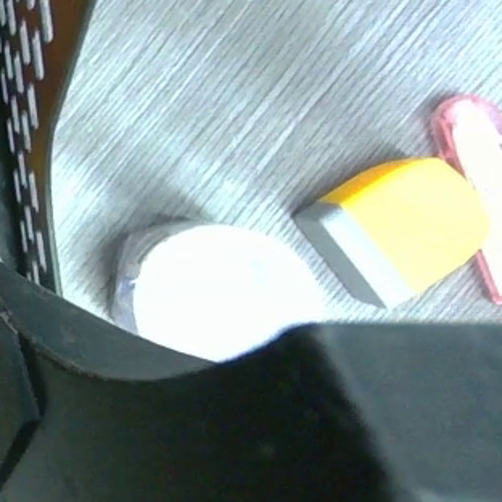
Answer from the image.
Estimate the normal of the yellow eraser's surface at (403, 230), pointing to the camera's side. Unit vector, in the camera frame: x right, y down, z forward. (0.40, 0.11, -0.91)
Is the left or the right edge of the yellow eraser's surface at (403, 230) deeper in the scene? Right.
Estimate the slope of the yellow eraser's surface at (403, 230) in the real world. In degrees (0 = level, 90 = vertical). 0 degrees.
